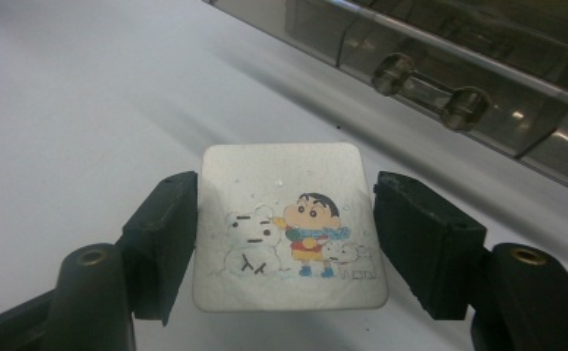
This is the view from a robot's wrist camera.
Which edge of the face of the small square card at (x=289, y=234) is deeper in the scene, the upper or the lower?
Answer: Upper
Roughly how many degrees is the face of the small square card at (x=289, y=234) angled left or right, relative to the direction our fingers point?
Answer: 2 degrees left
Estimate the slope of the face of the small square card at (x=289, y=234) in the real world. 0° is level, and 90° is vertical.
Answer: 3 degrees
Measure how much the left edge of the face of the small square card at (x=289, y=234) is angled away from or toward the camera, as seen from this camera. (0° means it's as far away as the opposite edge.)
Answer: 4 degrees toward
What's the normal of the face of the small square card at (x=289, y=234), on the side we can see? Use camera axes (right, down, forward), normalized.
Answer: [0.06, -0.45, -0.89]
